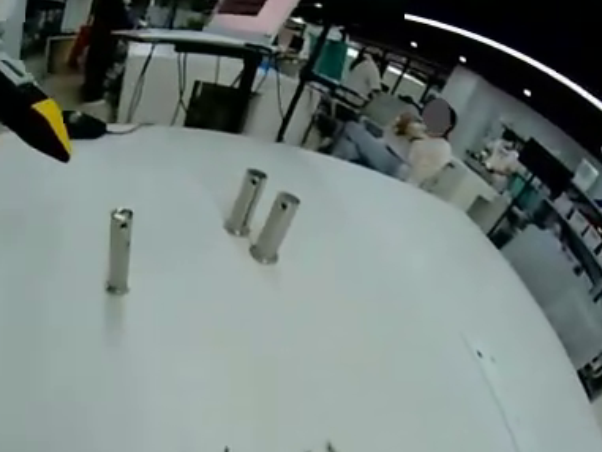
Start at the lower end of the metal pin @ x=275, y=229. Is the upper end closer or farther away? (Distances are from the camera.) closer
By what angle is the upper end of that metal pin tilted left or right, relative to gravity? 0°
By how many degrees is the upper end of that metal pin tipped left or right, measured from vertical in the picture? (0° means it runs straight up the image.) 24° right
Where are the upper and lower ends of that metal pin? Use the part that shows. x=290, y=195 and x=260, y=263
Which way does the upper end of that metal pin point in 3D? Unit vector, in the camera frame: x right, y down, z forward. [0.41, -0.80, -0.44]
